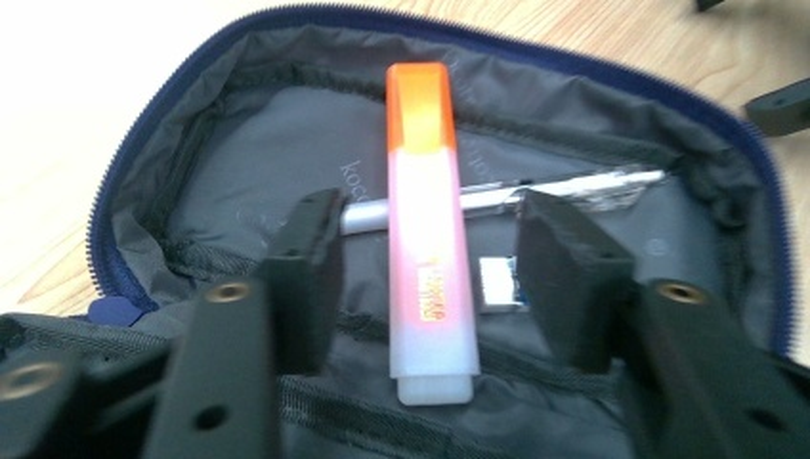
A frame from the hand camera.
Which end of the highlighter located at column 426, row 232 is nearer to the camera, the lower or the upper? The lower end
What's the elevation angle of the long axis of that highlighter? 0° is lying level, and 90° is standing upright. 1°
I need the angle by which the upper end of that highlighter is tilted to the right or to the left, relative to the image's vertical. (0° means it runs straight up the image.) 3° to the left
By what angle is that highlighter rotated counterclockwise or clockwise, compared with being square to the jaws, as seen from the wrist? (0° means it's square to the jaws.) 2° counterclockwise
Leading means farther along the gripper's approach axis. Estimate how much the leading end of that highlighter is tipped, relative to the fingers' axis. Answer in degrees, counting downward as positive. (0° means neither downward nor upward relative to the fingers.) -46
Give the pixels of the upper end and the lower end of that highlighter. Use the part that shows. column 418, row 62 and column 434, row 403
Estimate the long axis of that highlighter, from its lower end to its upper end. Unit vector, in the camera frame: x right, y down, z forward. [-0.02, -0.90, 0.43]
